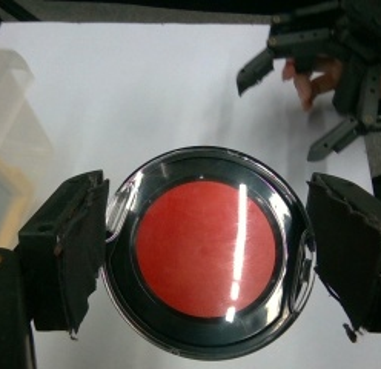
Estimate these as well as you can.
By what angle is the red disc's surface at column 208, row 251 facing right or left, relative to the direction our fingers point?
1° right.
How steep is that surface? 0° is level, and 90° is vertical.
9°.
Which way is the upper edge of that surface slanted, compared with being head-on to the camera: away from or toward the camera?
Away from the camera.
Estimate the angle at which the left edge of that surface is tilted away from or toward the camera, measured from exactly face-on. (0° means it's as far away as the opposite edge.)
6° toward the camera.
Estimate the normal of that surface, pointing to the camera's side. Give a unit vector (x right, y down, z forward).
x=0.06, y=-0.39, z=-0.92
